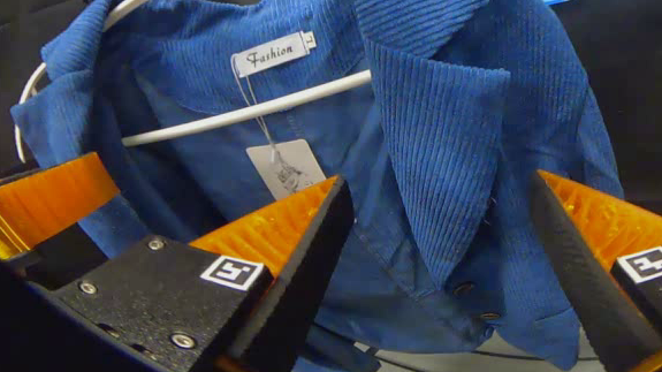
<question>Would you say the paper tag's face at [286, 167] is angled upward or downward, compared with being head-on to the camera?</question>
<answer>down</answer>
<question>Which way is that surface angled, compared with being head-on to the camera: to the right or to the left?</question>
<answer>left</answer>
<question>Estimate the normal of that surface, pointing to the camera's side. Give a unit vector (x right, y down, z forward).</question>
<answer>[-0.18, 0.64, -0.75]</answer>
